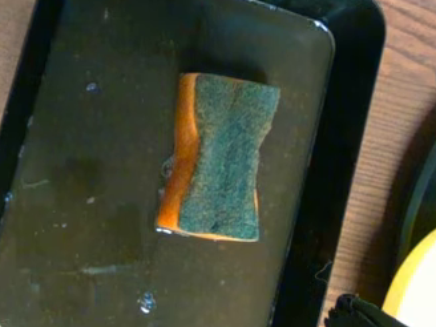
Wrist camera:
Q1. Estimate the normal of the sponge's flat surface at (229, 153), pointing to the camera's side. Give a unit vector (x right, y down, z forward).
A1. (0.32, -0.03, -0.95)

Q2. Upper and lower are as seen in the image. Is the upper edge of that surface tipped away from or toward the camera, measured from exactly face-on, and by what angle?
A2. 3° away

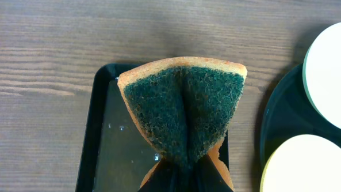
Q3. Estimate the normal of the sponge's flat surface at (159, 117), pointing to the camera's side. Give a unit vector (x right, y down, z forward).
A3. (0.01, 0.16, -0.99)

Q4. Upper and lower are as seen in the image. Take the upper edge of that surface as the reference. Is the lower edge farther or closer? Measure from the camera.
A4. farther

